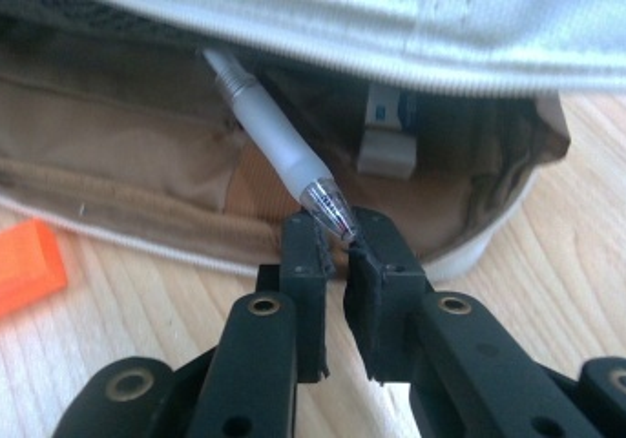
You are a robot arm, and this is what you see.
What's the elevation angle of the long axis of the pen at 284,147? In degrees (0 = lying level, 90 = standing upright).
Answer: 7°
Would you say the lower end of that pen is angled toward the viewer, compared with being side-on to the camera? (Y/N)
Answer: Y
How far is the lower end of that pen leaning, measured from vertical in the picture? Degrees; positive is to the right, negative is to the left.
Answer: 37
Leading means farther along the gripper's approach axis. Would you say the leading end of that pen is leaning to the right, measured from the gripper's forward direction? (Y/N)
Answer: N
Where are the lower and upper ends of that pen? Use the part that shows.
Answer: 353,239 and 208,46
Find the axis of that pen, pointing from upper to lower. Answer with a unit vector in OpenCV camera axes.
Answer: x=0.53, y=0.74, z=-0.41
